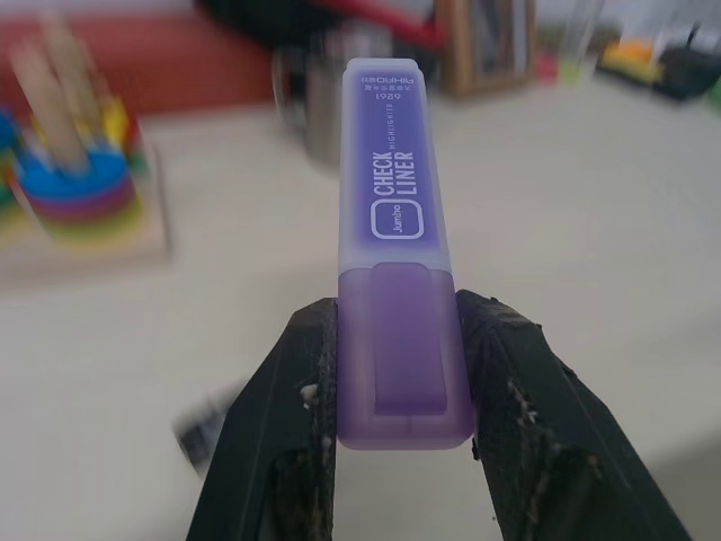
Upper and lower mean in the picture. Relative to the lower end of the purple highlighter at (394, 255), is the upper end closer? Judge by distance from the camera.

no

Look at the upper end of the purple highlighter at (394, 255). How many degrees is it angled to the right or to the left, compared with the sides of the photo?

left by 4 deg

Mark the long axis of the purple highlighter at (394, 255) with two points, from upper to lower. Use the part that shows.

(381, 56) and (406, 450)

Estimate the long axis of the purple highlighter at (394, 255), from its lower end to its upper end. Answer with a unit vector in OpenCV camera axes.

(0.00, -0.79, 0.61)

